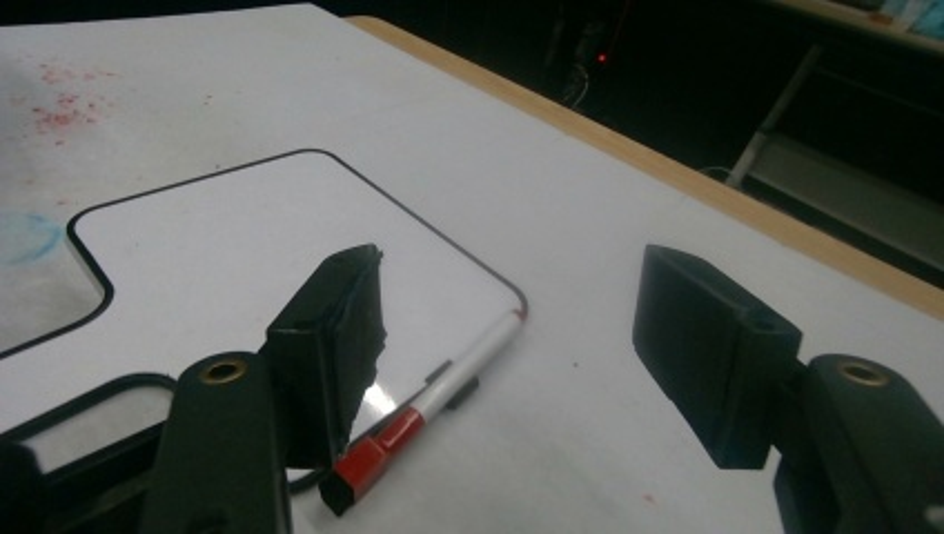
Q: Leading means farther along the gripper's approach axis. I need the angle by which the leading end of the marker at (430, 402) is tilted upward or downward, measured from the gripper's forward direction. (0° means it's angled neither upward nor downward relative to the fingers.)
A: 11° up
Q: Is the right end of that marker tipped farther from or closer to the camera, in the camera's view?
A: Farther
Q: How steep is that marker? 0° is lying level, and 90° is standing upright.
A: 4°
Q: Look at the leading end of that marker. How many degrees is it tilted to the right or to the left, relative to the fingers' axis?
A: 35° right
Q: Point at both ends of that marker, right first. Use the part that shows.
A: (522, 312) and (325, 503)
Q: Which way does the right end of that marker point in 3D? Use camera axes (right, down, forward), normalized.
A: x=0.56, y=-0.40, z=0.73
